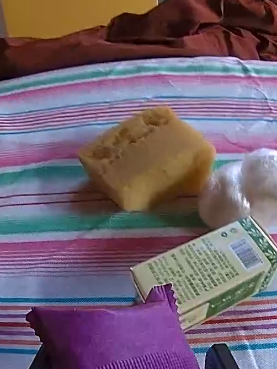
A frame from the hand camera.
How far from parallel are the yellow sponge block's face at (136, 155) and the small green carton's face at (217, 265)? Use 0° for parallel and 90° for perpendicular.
11°
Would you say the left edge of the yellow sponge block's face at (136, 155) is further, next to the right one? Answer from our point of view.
Yes
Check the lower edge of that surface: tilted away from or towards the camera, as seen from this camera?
Towards
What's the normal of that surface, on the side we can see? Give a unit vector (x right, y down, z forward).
(-0.25, -0.62, -0.75)
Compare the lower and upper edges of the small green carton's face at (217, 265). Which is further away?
Upper
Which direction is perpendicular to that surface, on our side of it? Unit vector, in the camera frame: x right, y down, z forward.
(-0.06, -0.68, -0.73)
